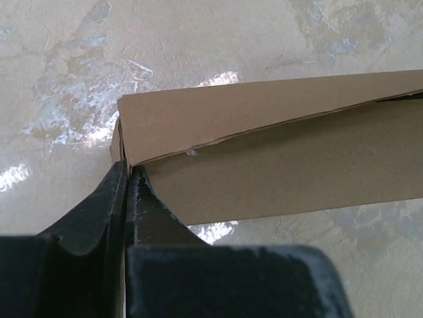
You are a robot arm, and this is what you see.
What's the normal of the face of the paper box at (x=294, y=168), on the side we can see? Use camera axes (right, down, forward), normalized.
[0.20, -0.16, -0.97]
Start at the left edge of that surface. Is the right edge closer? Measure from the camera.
nope
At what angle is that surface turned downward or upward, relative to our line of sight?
upward by 9°
